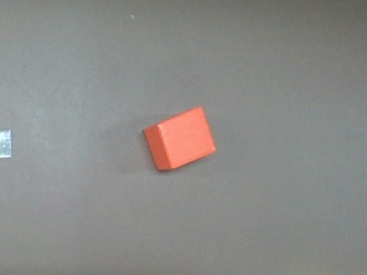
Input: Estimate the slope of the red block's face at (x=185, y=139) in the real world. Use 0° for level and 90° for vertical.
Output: 3 degrees.
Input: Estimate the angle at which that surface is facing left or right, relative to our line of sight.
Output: 20 degrees right.
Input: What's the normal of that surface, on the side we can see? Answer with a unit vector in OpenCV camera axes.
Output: x=0.33, y=-0.04, z=-0.94
